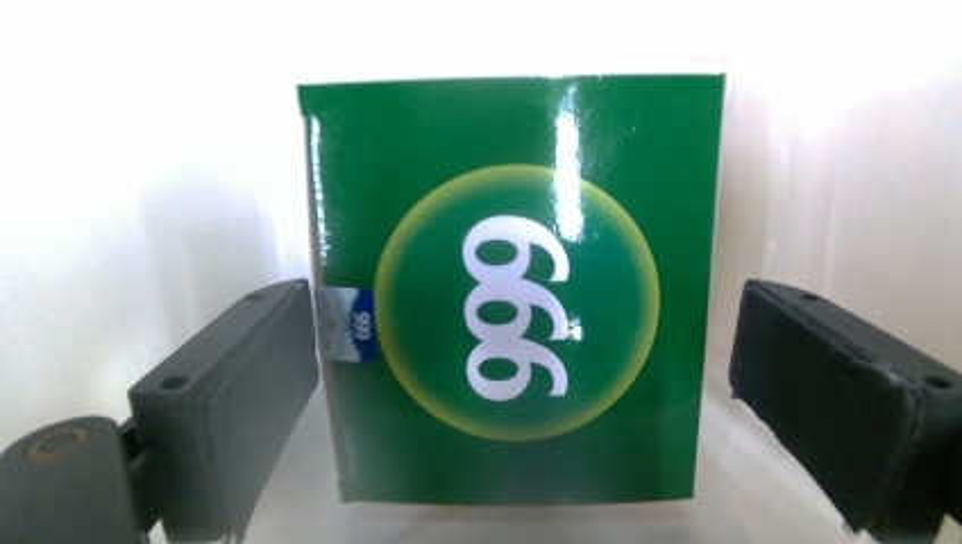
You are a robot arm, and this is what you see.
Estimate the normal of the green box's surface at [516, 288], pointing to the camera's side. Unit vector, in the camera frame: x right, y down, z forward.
[-0.04, 0.18, -0.98]
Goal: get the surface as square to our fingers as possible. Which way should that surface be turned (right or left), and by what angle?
Turn it 3° right.
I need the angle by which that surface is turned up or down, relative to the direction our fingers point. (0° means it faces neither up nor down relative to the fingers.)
7° up.
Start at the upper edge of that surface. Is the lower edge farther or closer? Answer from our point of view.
Farther.
